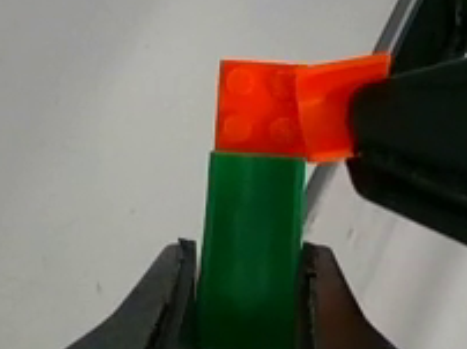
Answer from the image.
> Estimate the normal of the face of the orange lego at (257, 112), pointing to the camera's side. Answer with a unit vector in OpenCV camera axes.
[-0.24, -0.23, -0.95]
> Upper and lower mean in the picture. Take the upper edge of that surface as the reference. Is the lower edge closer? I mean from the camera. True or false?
true
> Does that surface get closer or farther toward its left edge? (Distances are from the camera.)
farther
